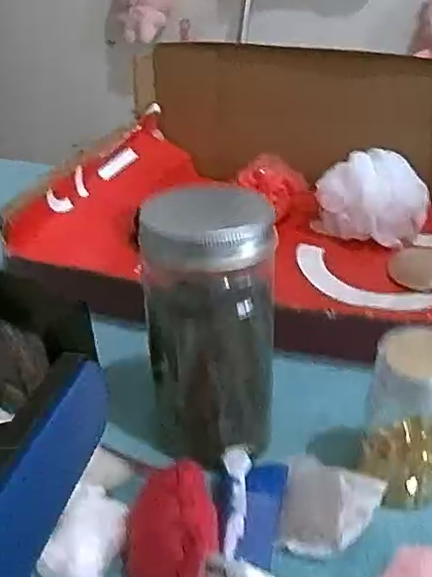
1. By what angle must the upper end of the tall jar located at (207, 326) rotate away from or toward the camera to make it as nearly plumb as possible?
Turn it 3° toward the camera.
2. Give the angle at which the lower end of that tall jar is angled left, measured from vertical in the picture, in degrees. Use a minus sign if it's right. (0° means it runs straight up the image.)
-5
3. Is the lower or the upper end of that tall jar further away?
The lower end.
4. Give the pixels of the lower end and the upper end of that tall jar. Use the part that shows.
(221, 465) and (198, 185)
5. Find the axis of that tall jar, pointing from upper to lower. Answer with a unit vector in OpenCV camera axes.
(0.05, 0.87, 0.48)
